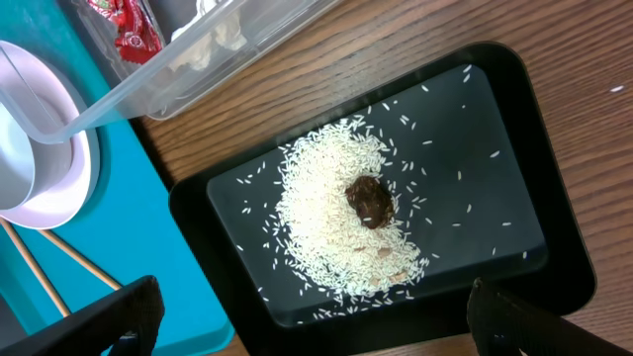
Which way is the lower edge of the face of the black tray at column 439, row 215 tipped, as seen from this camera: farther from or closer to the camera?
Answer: farther
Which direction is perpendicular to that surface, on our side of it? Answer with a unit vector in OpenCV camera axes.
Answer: x=-0.23, y=0.27, z=-0.93
